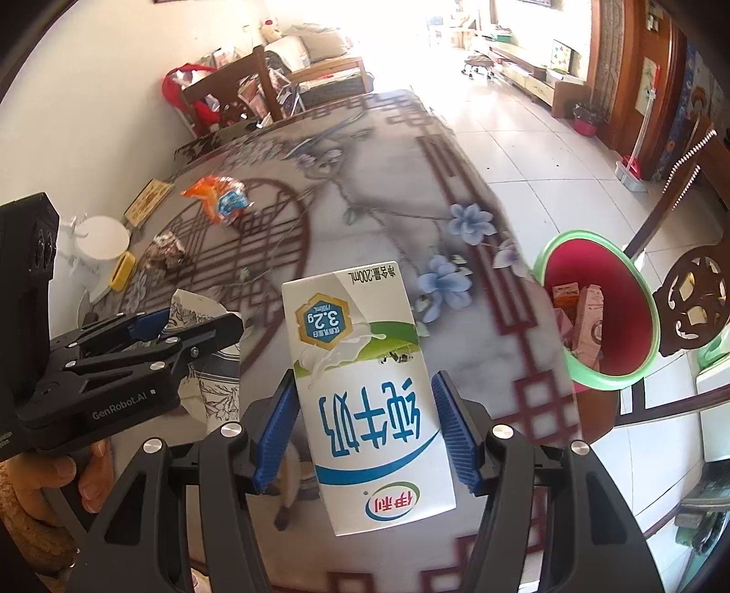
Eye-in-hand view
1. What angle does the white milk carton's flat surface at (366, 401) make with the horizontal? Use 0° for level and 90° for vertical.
16°
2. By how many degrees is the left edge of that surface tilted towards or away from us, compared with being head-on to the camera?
away by 1°
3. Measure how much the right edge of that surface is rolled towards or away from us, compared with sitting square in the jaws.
towards by 1°
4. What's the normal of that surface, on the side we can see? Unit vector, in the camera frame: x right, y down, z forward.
(-0.01, -0.30, -0.95)
